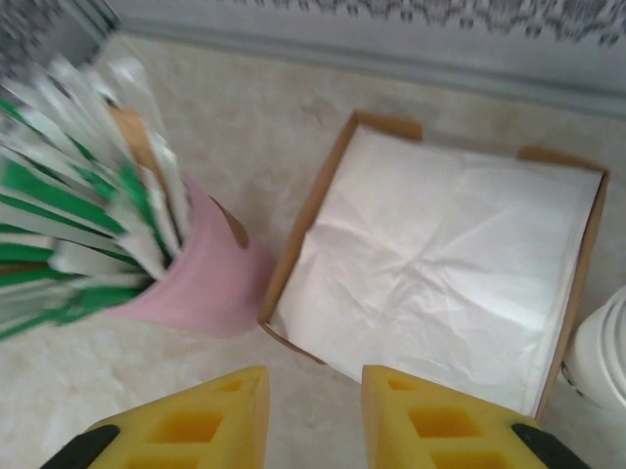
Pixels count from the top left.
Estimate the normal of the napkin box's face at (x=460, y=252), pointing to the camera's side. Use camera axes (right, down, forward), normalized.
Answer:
[-0.31, -0.33, -0.89]
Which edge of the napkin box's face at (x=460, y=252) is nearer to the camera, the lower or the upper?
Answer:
The lower edge.
